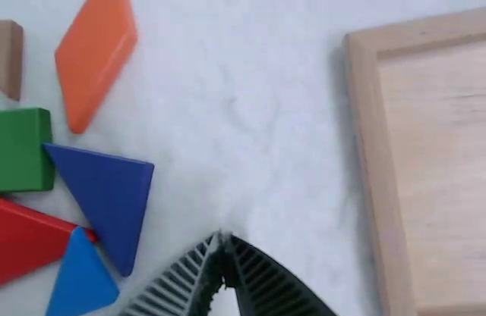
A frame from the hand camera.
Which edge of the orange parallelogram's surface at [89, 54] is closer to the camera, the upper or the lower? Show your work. Normal (right, down, forward): x=-0.14, y=-0.12, z=-0.98
Result: the lower edge
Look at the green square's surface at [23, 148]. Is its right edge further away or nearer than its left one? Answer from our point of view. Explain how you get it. Normal (right, down, forward): x=-0.13, y=-0.11, z=-0.99
Result: nearer
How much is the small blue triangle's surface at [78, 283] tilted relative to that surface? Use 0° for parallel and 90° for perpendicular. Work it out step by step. Normal (right, down, forward): x=-0.07, y=0.00, z=-1.00
Other normal: x=-0.13, y=-0.11, z=-0.99
Result: 7°
